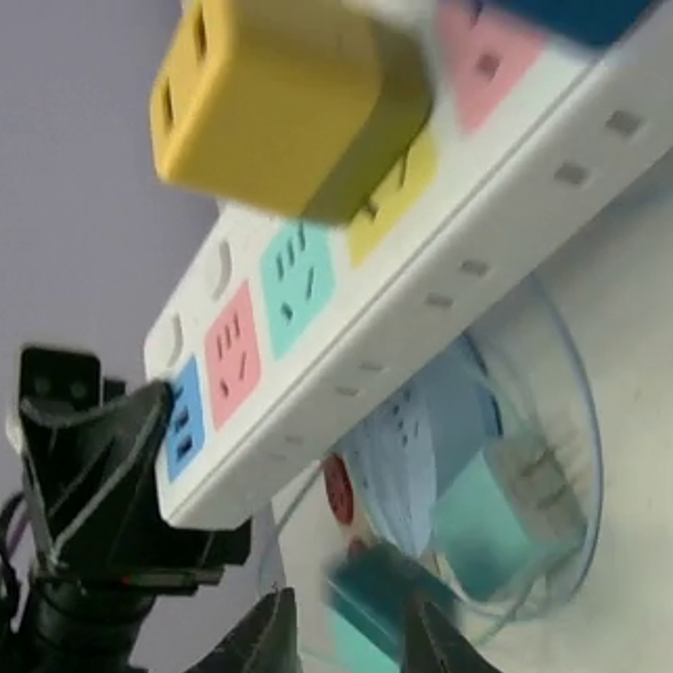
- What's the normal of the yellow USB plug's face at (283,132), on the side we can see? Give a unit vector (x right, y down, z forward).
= (0.07, 0.80, -0.60)
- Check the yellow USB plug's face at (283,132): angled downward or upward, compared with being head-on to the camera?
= down
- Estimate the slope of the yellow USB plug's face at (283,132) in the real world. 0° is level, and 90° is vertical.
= 77°
